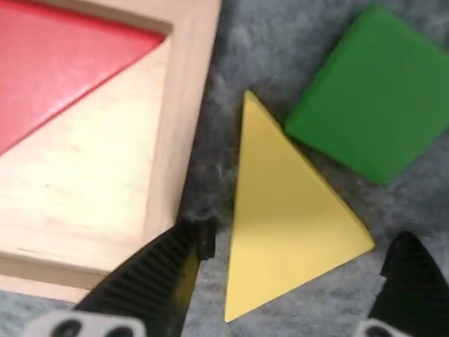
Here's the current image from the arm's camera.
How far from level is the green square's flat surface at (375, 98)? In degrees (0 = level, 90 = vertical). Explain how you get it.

Normal (right, down, forward): x=-0.07, y=0.52, z=-0.85
Up: x=-0.05, y=0.53, z=-0.85
Result: 1°.

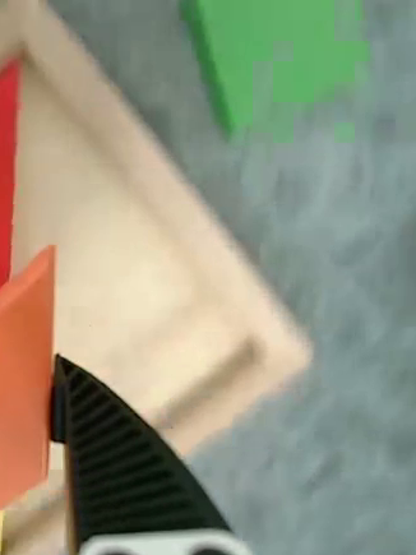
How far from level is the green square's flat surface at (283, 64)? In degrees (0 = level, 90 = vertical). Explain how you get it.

Normal (right, down, forward): x=0.38, y=0.39, z=-0.84
Up: x=0.29, y=0.32, z=-0.90
Result: 8°.

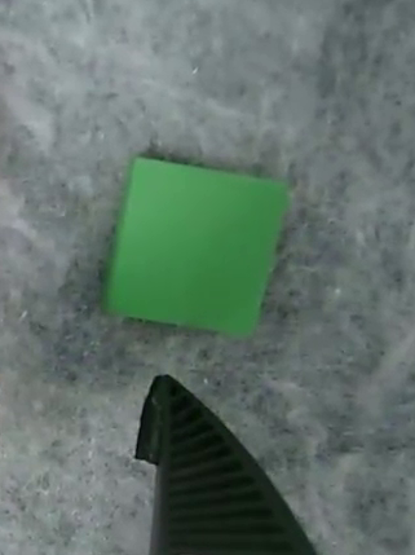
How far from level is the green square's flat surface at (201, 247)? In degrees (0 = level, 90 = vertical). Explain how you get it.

Normal (right, down, forward): x=0.31, y=0.12, z=-0.94
Up: x=0.33, y=0.12, z=-0.94
Result: 1°.

